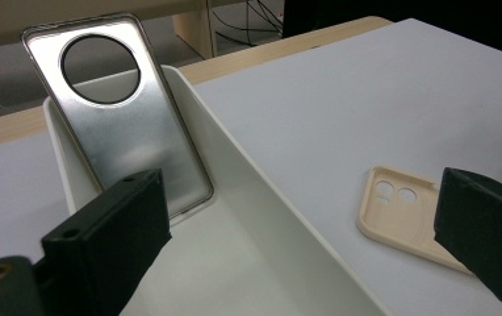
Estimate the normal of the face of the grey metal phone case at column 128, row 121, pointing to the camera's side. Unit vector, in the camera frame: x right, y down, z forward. (0.41, 0.02, -0.91)
